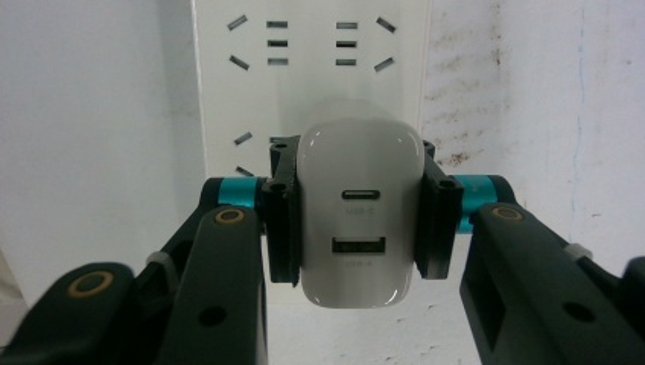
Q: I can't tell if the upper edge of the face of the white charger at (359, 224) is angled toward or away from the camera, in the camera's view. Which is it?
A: Toward
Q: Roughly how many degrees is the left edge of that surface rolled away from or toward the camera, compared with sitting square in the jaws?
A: Toward by 3 deg
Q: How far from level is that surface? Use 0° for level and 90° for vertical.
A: 2 deg
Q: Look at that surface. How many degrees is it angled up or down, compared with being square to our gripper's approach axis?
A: Up by 3 deg
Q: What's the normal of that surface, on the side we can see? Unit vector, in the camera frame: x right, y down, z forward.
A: (0.06, 0.26, -0.96)
